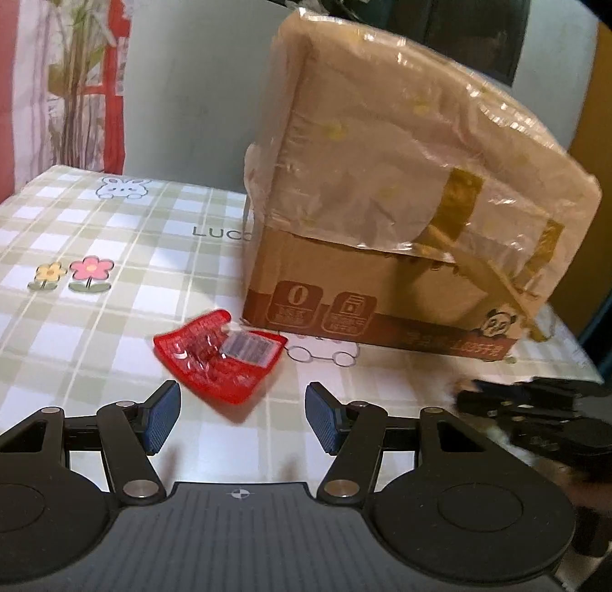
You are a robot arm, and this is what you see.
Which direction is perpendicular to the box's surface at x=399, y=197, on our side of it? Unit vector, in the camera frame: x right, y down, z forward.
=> x=0.09, y=0.64, z=-0.76
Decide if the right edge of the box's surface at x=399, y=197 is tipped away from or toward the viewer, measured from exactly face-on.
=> away
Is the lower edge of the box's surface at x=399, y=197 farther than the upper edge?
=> yep
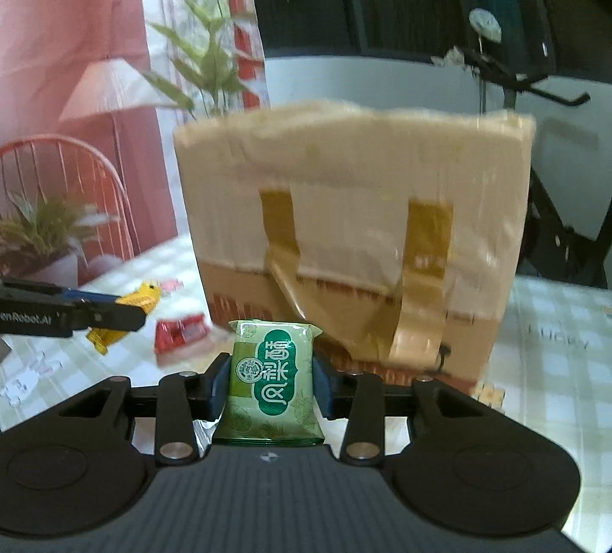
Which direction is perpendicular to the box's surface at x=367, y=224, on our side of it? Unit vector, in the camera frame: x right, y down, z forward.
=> x=-0.50, y=0.44, z=-0.75
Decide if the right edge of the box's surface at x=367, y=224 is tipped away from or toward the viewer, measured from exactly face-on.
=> toward
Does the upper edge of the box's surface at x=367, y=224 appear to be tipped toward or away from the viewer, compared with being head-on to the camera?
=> toward
